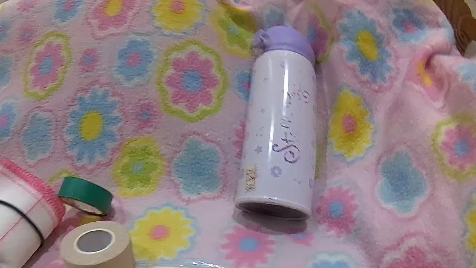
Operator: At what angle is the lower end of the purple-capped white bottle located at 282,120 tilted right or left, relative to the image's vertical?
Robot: Left by 4°.
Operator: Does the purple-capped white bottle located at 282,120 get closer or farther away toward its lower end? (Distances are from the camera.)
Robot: Closer.
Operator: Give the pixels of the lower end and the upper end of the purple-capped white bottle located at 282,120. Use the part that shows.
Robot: 271,215 and 285,26
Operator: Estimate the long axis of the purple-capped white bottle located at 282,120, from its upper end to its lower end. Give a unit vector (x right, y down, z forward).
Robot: [-0.14, 0.89, -0.44]
